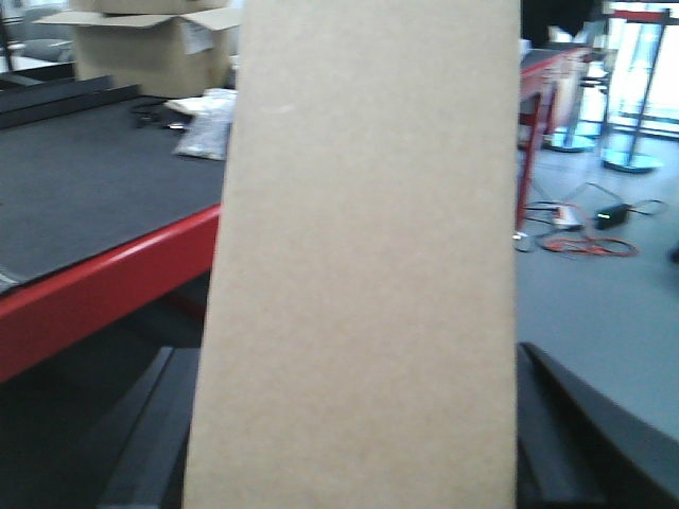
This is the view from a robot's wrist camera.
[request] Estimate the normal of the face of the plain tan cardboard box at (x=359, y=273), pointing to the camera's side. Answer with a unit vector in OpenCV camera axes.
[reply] (-0.02, -0.17, -0.99)
